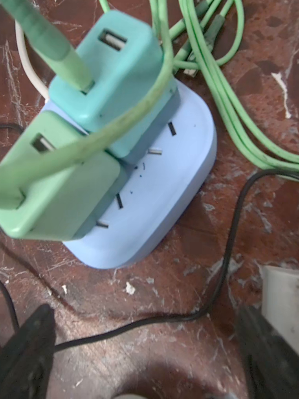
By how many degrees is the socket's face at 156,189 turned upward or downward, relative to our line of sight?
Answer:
upward by 8°
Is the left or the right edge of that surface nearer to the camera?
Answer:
the right edge
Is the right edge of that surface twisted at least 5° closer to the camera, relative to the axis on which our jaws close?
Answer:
yep
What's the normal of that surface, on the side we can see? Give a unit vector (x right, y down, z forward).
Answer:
(-0.23, -0.09, -0.97)
